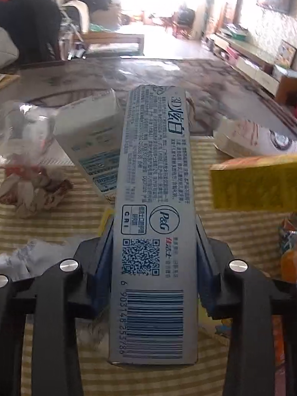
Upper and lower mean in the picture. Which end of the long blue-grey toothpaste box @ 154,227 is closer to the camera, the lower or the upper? The lower end
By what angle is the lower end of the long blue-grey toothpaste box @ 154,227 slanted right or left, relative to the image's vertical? Left by 1°
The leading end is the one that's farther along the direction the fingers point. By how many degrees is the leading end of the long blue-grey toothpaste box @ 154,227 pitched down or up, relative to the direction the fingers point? Up by 44°
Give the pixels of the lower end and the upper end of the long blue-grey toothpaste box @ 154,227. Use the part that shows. 151,368 and 156,84
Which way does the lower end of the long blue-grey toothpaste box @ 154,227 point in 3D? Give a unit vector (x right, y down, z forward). (-0.03, 0.93, -0.38)
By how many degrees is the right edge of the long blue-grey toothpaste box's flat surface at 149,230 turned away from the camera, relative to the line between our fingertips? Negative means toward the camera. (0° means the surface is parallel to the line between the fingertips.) -2
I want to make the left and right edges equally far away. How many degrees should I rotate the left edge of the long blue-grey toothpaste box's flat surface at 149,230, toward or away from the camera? Turn it toward the camera by 3°
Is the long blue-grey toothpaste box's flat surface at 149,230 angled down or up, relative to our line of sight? Up
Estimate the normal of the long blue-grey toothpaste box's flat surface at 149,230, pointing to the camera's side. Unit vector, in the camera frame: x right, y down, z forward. (-0.05, -0.38, -0.92)
